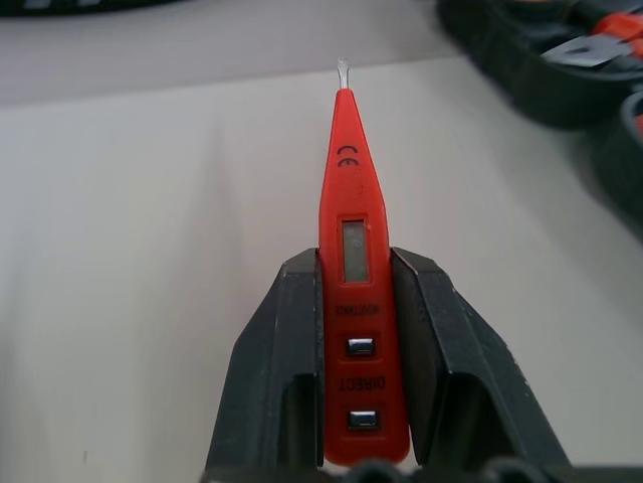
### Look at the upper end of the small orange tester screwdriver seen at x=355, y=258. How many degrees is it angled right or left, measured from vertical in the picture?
4° left

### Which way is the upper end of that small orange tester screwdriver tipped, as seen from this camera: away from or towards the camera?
Away

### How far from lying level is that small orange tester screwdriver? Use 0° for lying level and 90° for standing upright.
7°

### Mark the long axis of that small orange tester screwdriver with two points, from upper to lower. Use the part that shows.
x=342, y=59 and x=368, y=465

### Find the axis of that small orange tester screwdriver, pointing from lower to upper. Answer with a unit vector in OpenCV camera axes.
x=-0.01, y=-0.87, z=0.50

